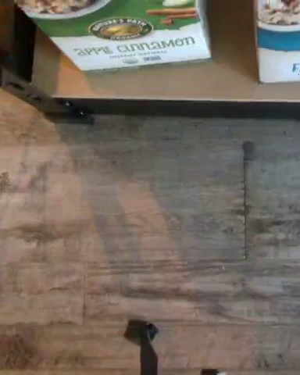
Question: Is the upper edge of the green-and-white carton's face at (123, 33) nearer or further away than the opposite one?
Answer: Nearer.

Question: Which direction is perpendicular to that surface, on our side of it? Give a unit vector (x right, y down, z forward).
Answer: [0.07, 0.99, -0.16]

